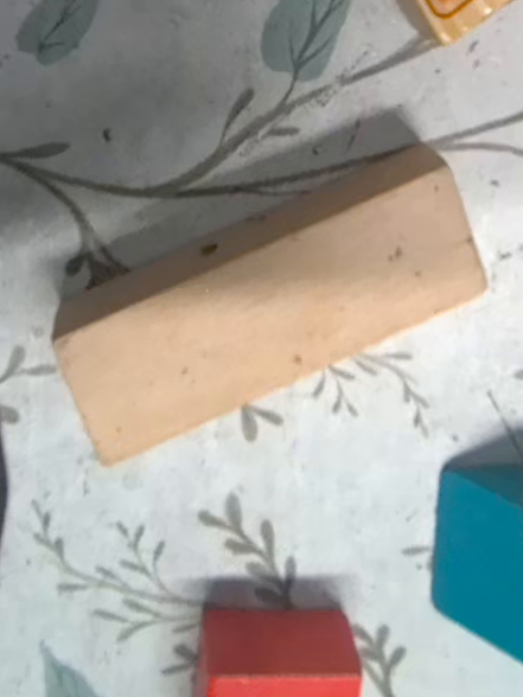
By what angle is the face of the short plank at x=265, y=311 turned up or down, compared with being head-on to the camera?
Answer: down by 25 deg
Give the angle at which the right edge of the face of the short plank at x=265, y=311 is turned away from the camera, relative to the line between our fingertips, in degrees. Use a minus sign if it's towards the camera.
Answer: 7
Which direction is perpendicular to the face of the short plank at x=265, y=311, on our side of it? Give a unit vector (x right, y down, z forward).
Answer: (0.14, 0.46, -0.88)
